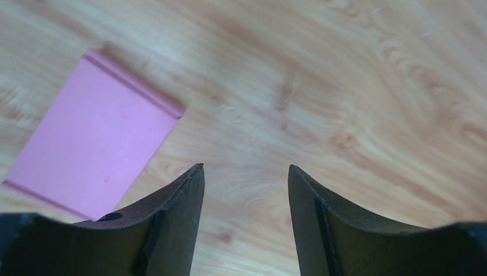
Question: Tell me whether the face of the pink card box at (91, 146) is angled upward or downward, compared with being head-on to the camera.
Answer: downward

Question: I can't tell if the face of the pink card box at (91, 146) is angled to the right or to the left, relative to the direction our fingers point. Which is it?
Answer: to the right

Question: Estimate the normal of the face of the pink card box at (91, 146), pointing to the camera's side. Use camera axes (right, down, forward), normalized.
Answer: (0.20, 0.21, -0.96)

